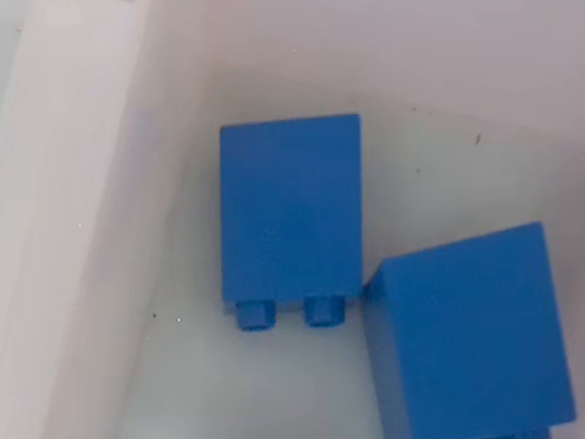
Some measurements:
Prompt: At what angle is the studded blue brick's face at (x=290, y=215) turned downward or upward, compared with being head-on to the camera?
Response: 17 degrees up

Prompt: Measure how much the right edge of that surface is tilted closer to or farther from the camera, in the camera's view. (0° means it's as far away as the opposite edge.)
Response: 0 degrees

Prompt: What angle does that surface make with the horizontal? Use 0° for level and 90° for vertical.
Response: 2 degrees

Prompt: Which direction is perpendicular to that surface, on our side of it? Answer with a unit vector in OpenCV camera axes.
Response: (0.01, -0.29, -0.96)

